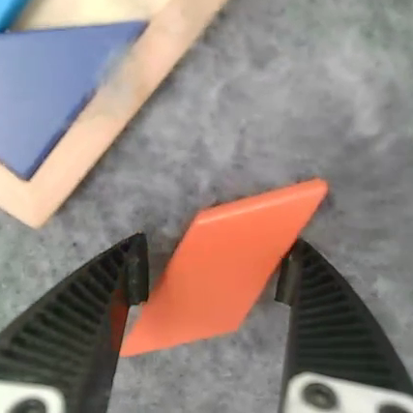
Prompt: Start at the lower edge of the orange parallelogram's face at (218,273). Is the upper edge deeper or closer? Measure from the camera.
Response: Closer.

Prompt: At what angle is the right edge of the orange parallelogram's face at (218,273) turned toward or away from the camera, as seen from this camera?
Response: 6 degrees away.

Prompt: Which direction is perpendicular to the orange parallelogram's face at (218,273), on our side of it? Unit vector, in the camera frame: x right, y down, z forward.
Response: [0.07, 0.44, -0.90]

